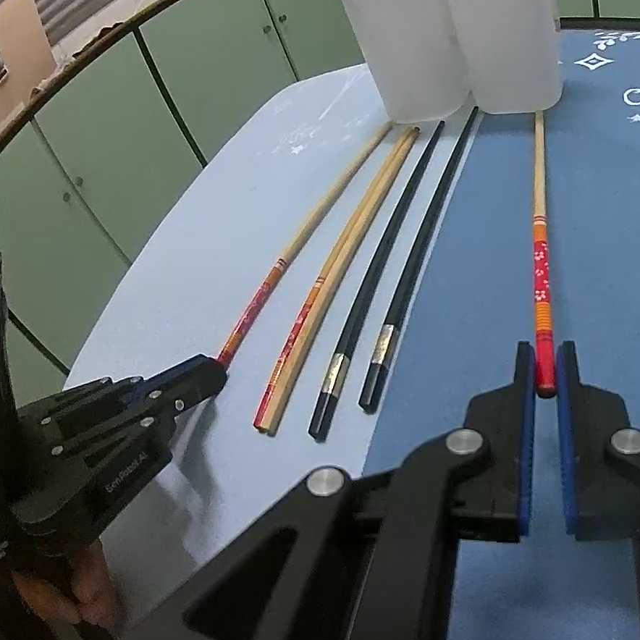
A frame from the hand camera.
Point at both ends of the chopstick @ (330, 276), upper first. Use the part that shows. (416, 127) and (262, 431)
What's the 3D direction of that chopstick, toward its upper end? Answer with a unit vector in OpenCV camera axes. x=0.40, y=-0.82, z=0.41
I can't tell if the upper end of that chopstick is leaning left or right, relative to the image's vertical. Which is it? Right
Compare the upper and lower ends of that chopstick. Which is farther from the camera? The upper end
